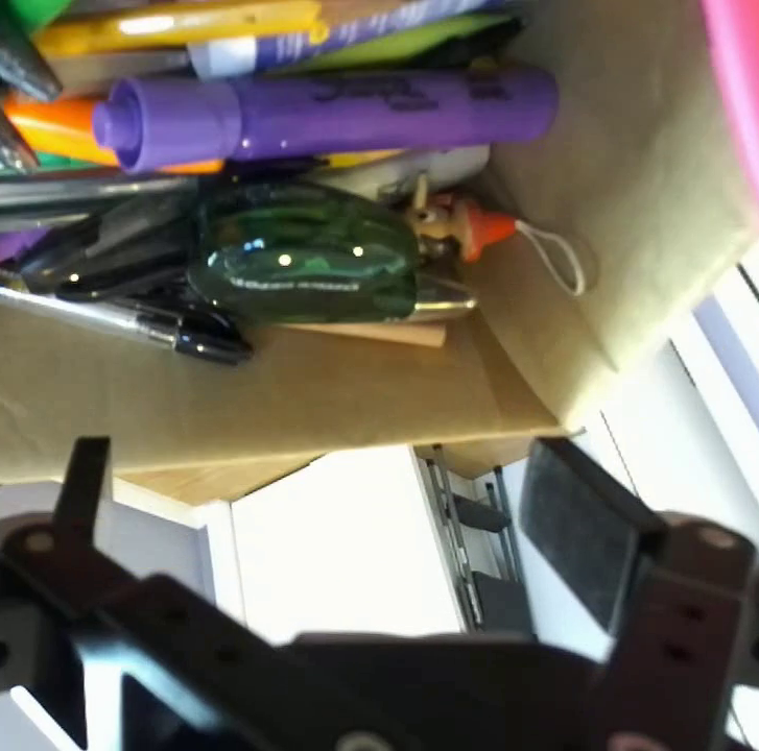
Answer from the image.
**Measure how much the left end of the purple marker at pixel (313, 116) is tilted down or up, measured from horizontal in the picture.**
4 deg down

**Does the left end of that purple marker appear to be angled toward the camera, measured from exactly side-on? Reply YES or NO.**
YES

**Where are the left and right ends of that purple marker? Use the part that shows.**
(93, 130) and (557, 100)

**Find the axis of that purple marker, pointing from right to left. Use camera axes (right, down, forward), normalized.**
x=-0.78, y=0.18, z=-0.60

